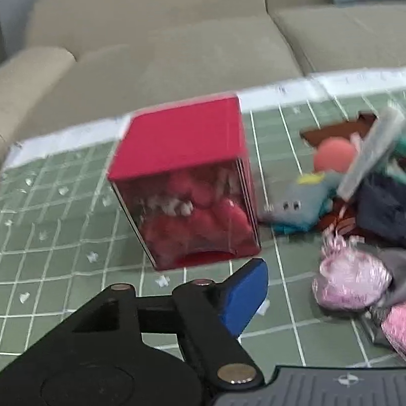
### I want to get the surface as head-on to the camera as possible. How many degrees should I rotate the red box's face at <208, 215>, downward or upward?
Turn it upward by 35°

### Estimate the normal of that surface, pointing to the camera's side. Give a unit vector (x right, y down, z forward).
[-0.03, 0.55, -0.83]

